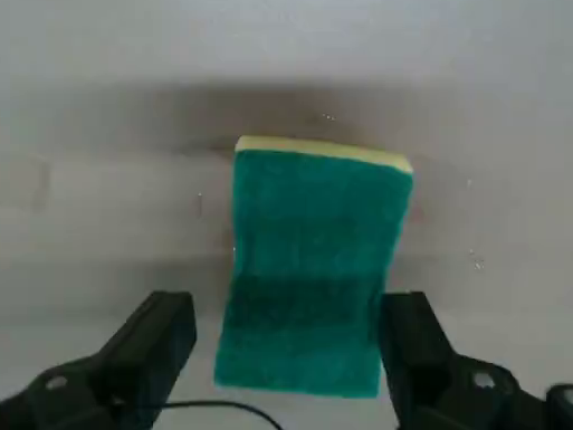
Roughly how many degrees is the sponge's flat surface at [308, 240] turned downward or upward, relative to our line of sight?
Down by 26 degrees.
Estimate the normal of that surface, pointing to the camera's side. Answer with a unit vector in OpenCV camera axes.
[-0.04, 0.39, -0.92]
